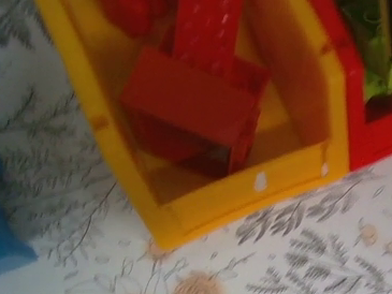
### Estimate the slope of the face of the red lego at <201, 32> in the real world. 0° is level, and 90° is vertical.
21 degrees

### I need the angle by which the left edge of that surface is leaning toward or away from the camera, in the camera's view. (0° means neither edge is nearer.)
toward by 6 degrees

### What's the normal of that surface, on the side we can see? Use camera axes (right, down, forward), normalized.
[0.07, 0.01, -1.00]

